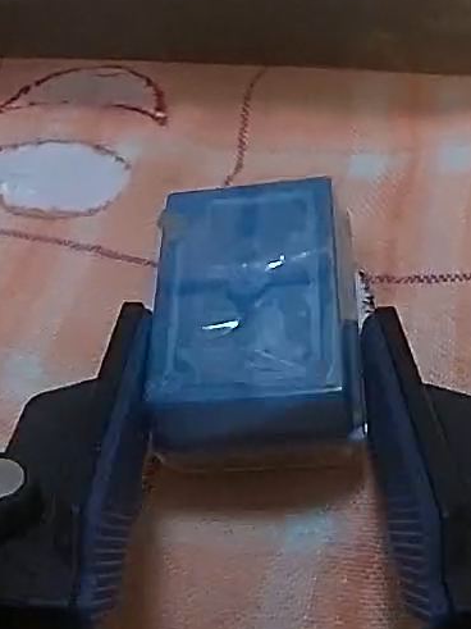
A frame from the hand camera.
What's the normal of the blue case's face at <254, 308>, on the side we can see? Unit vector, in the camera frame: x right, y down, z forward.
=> x=-0.17, y=-0.56, z=-0.81
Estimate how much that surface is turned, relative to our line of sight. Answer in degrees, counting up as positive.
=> 35
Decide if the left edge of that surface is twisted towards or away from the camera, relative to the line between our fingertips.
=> away from the camera
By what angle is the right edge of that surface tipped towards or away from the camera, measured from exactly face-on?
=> towards the camera by 11 degrees
